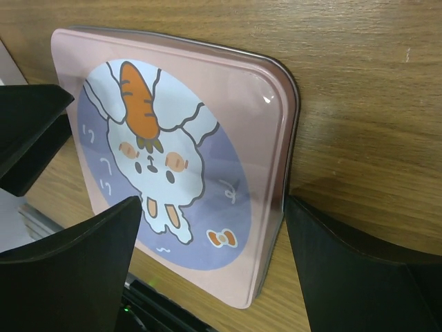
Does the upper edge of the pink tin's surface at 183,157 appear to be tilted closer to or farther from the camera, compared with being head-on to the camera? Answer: Closer
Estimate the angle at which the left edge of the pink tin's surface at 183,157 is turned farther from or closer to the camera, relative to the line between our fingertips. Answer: Farther by 32 degrees
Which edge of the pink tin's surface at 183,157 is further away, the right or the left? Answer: Left
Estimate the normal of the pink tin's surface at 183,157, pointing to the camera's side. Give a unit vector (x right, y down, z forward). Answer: x=-0.53, y=0.43, z=-0.73
